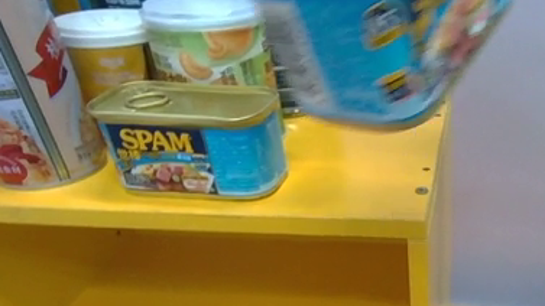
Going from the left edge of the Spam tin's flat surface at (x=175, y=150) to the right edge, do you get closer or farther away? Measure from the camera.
closer
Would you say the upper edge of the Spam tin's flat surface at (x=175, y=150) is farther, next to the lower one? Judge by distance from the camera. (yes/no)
no
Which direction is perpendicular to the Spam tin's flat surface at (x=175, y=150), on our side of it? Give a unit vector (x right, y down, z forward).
x=-0.35, y=0.37, z=-0.86
